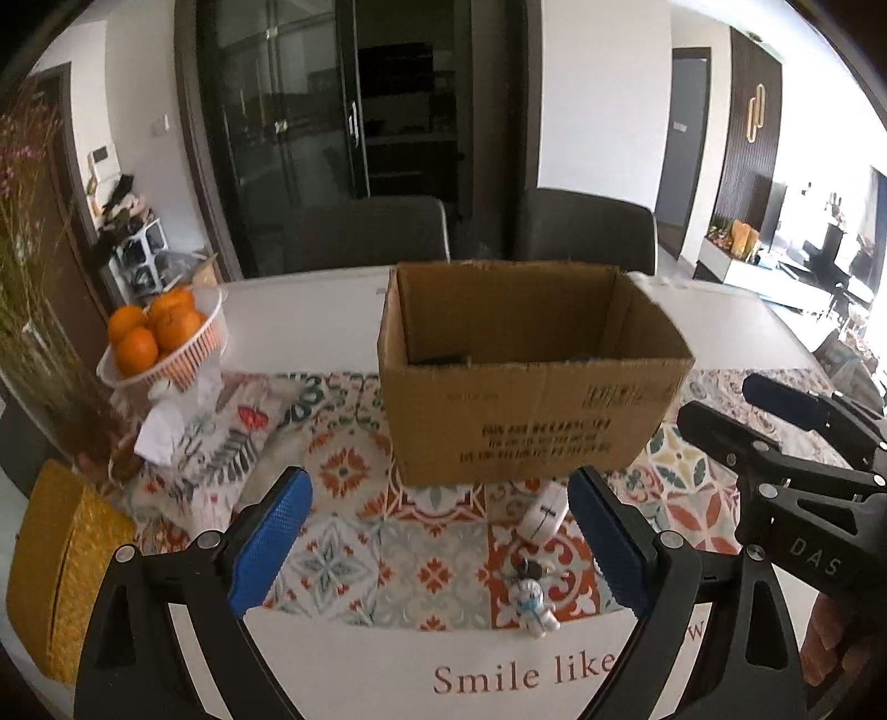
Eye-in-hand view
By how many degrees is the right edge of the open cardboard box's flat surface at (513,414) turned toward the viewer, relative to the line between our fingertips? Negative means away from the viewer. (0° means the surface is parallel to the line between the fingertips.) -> -1
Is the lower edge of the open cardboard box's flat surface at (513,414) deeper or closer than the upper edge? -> Deeper
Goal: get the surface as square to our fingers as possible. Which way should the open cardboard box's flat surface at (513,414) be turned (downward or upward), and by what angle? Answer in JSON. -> {"turn": "up", "degrees": 29}
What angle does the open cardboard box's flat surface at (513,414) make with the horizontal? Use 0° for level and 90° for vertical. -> 90°
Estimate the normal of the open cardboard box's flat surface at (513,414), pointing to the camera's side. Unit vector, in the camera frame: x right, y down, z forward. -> [0.03, 0.66, -0.75]
